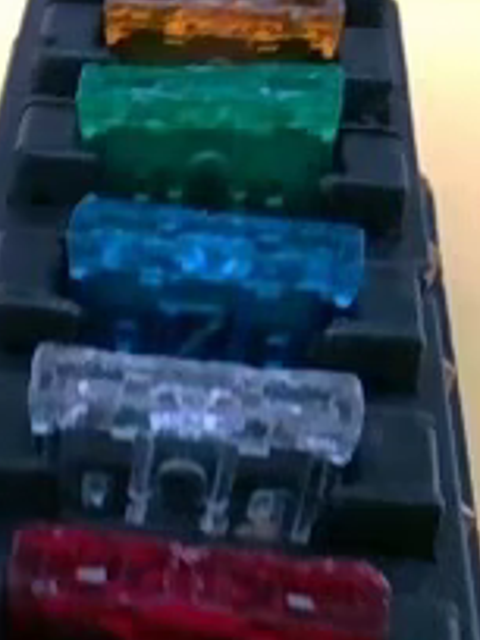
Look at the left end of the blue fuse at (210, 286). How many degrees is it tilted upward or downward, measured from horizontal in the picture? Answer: up by 7°
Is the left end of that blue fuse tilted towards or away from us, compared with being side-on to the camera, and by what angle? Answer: towards by 3°
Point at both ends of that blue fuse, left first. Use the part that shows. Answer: (64, 268) and (359, 303)
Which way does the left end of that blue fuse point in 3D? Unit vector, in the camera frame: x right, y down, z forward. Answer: [-0.99, -0.13, -0.07]
